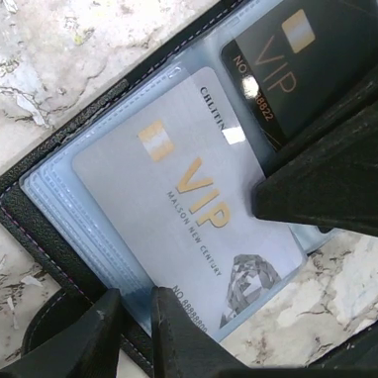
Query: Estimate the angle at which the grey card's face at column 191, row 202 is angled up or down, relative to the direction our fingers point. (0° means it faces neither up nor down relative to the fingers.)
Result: 35 degrees up.
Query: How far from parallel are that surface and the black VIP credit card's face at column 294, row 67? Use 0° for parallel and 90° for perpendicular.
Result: 1 degree.
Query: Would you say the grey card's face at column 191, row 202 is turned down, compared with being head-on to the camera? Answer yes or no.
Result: Yes.
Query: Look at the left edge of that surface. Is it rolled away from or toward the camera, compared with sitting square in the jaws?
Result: Toward the camera.
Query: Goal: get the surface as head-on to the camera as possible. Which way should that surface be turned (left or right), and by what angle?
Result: Turn it 27 degrees left.
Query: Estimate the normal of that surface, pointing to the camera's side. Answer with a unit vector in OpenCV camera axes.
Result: [0.45, 0.13, -0.88]
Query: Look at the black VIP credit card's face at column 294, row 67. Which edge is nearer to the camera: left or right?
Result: The left edge.
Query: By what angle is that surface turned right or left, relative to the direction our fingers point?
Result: 25 degrees right.
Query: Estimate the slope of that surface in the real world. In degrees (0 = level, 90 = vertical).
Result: 2 degrees.
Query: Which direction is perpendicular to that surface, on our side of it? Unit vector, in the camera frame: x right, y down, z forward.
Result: [0.44, 0.15, -0.89]
